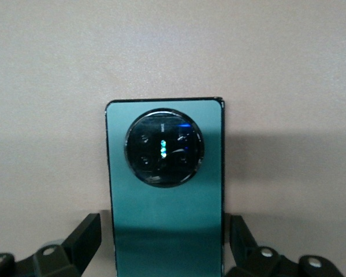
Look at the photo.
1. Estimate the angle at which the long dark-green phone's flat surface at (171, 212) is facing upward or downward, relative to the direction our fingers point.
1° down
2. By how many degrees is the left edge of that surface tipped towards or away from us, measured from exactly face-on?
6° away
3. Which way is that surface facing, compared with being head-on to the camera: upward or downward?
down
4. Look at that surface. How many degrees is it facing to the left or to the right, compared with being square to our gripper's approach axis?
3° left
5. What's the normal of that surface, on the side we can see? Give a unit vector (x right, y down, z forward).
x=-0.09, y=0.13, z=-0.99
